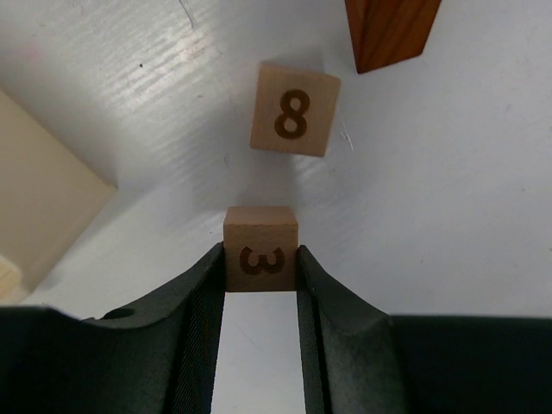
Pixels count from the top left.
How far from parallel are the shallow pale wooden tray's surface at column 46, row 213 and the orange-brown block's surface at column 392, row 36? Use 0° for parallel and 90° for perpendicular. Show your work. Normal (right, down, forward): x=0.81, y=-0.57, z=-0.13
Other normal: x=0.25, y=0.91, z=-0.34
Result: 75°.
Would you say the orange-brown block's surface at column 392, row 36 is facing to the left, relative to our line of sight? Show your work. Normal (right, down, forward): x=0.25, y=0.91, z=-0.34
Result: Nope.
